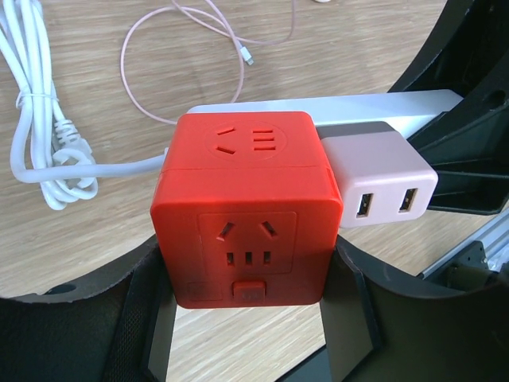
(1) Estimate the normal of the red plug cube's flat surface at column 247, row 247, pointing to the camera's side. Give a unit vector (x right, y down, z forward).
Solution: (0.04, 0.58, -0.81)
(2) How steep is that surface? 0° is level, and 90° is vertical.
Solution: 43°
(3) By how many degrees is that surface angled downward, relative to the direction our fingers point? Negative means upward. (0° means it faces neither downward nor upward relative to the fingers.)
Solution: -14
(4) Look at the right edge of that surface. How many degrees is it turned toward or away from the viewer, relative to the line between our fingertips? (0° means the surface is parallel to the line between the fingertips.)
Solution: away by 2°
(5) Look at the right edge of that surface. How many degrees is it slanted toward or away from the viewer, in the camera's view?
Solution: away by 2°
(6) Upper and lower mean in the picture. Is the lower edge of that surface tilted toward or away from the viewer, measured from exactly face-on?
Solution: away
